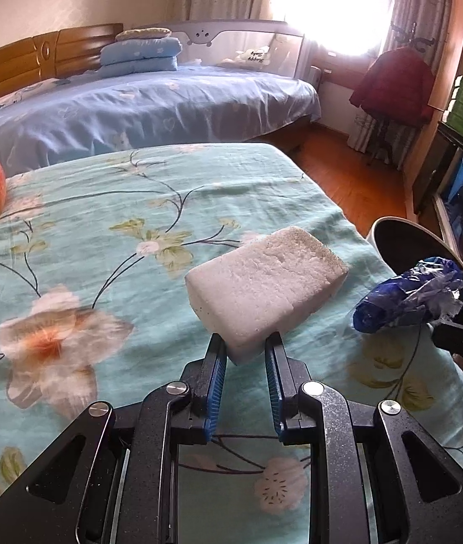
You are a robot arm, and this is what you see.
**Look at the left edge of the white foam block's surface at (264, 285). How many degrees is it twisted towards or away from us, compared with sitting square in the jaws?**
towards us by 3 degrees

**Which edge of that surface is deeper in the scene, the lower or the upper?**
the upper edge

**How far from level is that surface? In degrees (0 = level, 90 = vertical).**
3 degrees

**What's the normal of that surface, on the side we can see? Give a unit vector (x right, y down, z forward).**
x=0.03, y=-0.66, z=-0.75

